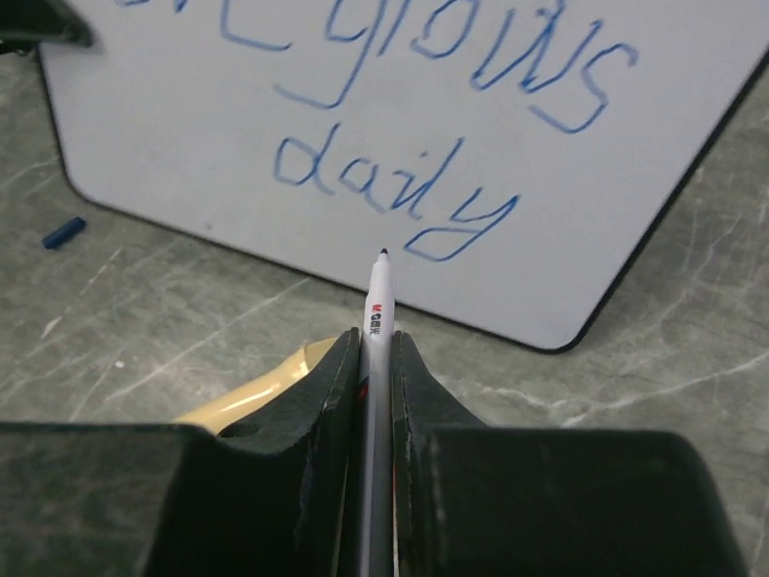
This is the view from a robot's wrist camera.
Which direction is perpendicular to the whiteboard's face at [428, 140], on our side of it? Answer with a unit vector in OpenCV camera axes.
(-0.29, 0.64, -0.71)
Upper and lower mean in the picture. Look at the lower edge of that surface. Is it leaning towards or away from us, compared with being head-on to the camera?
away
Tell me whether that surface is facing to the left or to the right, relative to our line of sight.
left
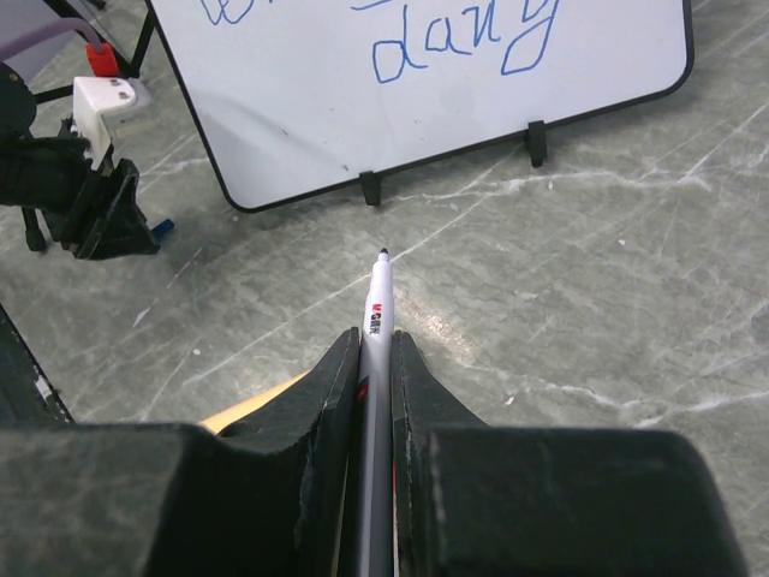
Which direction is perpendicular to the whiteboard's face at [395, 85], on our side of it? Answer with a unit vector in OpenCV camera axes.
(-0.14, 0.37, -0.92)
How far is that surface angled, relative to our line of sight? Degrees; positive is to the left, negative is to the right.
7
